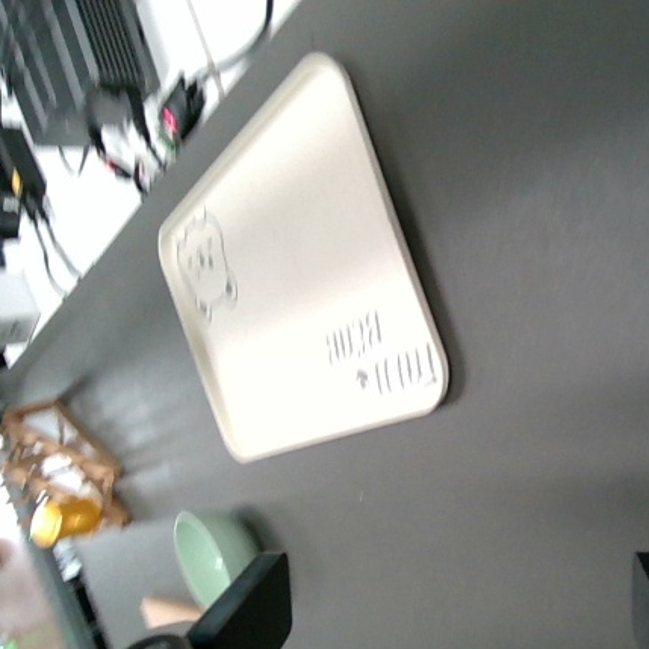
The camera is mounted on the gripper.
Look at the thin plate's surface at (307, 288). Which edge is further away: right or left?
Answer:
Left
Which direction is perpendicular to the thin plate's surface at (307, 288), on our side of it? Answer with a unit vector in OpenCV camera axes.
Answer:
(-0.80, 0.19, -0.56)
